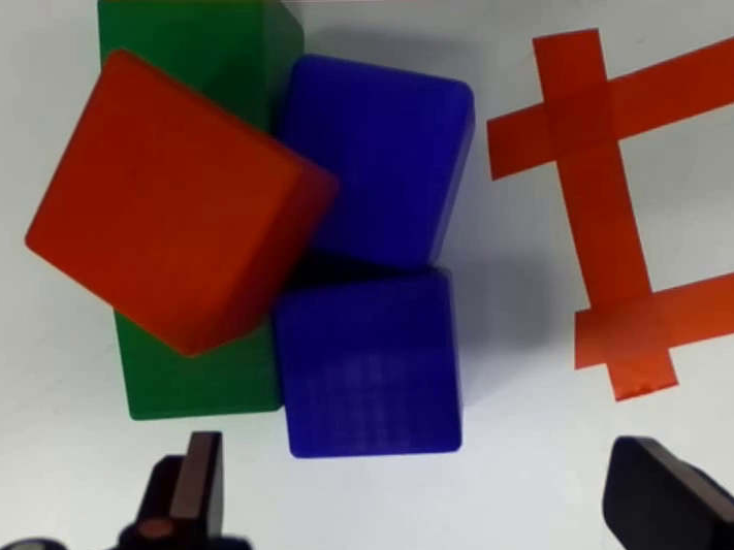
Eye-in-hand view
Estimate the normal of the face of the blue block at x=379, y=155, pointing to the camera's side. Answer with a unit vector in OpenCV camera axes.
(-0.13, 0.04, -0.99)

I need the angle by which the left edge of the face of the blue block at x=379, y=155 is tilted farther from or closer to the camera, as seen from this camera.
Farther from the camera by 7 degrees

